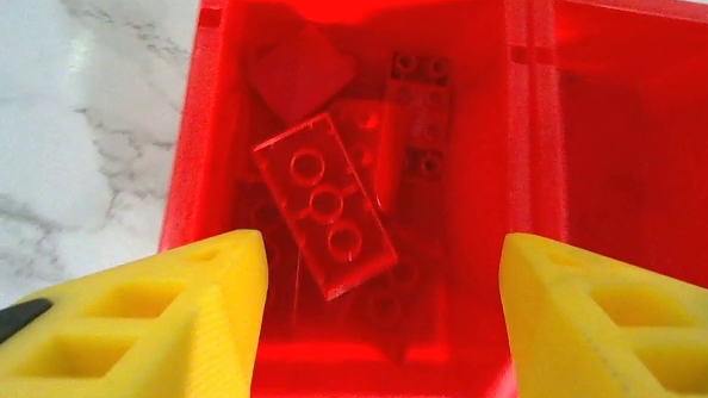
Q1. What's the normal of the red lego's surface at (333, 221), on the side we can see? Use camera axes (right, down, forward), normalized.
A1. [0.05, 0.12, -0.99]

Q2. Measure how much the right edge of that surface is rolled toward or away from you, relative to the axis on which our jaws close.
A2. 7° away.

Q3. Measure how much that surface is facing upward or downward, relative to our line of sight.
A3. 10° down.

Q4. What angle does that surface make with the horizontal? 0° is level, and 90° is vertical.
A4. 12°.

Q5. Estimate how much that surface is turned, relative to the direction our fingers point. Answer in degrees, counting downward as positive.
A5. -33

